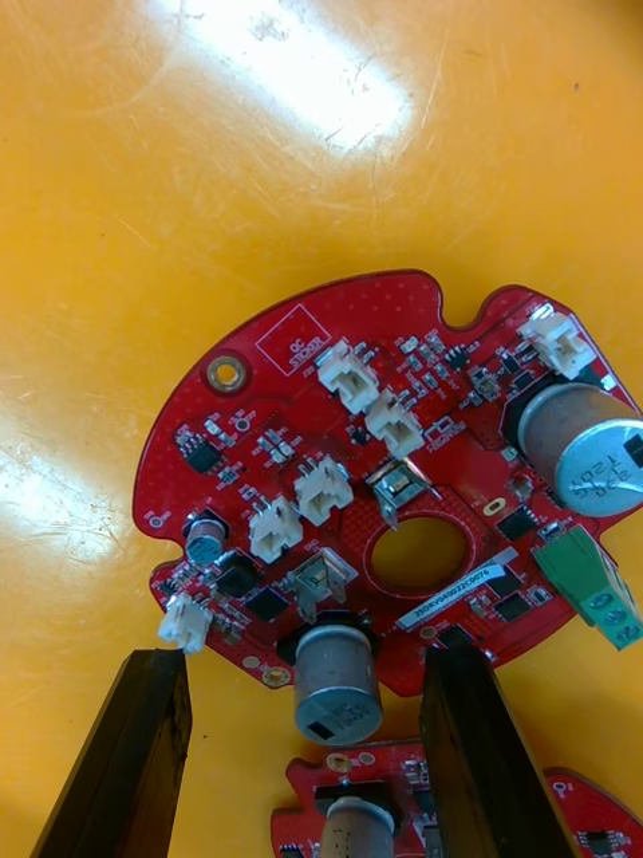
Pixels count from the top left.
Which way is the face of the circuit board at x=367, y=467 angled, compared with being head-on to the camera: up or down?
Down.

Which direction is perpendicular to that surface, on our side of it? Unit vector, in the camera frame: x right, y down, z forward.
[0.06, 0.45, -0.89]

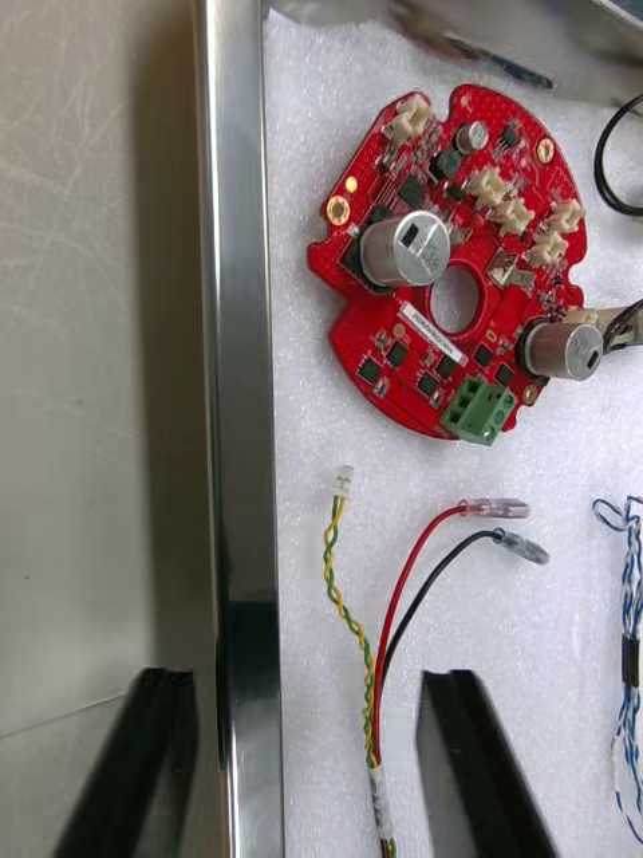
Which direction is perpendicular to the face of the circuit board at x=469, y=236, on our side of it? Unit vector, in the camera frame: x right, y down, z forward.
[0.43, 0.22, -0.87]

